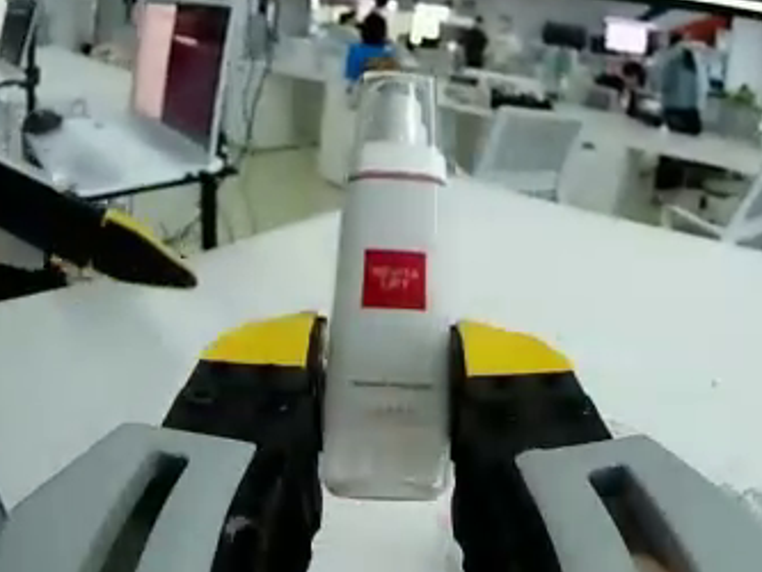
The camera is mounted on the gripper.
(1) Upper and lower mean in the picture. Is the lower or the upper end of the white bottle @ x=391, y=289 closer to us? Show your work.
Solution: Ends: upper x=395, y=74; lower x=387, y=499
Axis, lower to upper (right, down, forward): (0.03, -0.95, 0.32)
Result: Lower.
